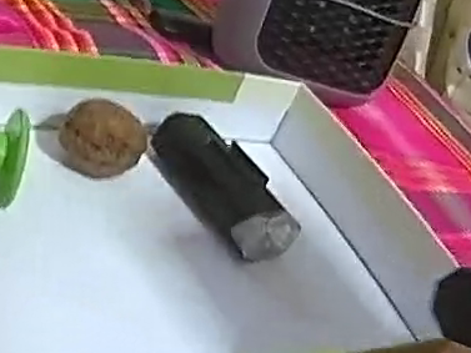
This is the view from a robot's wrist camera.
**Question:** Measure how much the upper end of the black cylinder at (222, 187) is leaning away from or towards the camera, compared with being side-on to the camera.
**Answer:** 25 degrees away

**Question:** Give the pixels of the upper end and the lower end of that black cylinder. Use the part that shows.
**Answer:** (162, 120) and (279, 256)

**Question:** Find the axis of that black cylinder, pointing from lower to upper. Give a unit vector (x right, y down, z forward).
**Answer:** [-0.61, -0.67, 0.41]

